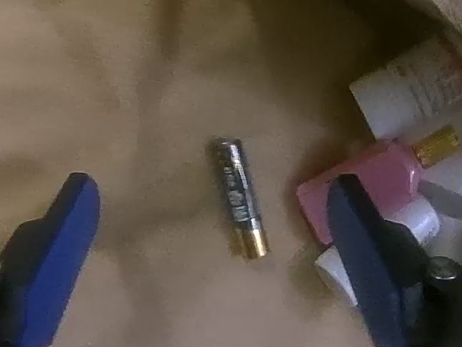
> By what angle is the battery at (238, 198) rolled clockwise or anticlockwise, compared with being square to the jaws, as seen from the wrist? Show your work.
Ends: upper (224, 135); lower (252, 260)
Axis, lower to upper (right, down, forward): [-0.21, -0.95, -0.21]
Fingers: [-0.04, -0.49, 0.87]
Result: anticlockwise by 13°
